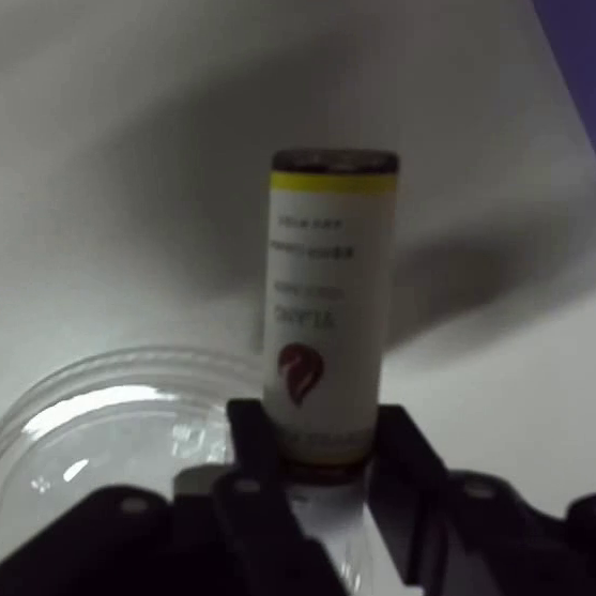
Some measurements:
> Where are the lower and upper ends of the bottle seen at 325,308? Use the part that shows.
324,463 and 327,148
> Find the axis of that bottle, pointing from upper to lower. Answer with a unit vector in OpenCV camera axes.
x=0.01, y=0.98, z=0.21
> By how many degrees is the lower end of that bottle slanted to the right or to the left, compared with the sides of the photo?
1 deg to the left
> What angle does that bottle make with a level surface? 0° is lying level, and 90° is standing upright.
2 deg
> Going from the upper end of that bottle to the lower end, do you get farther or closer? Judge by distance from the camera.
Farther
